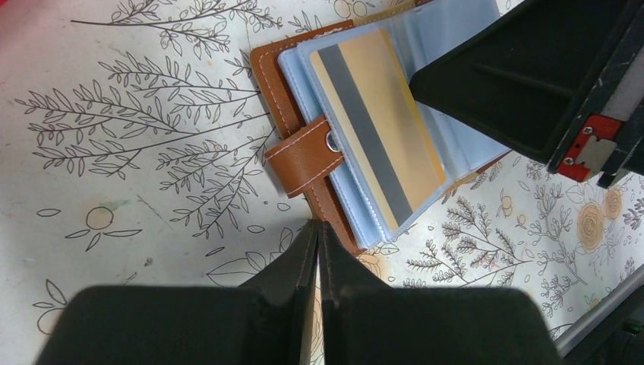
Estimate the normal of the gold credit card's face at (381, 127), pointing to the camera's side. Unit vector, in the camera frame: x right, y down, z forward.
x=0.54, y=-0.10, z=-0.84
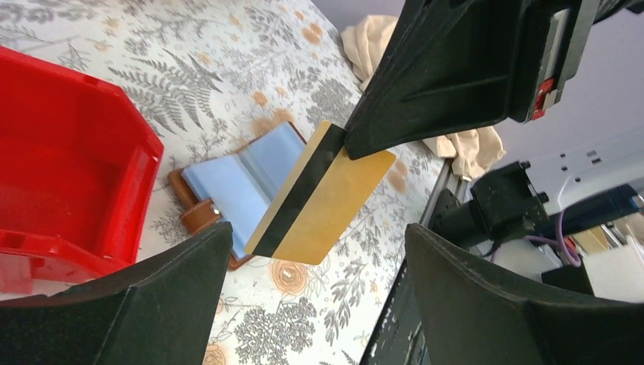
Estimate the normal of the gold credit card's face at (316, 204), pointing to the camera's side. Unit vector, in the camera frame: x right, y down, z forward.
x=0.32, y=0.50, z=-0.80
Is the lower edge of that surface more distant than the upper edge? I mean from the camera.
yes
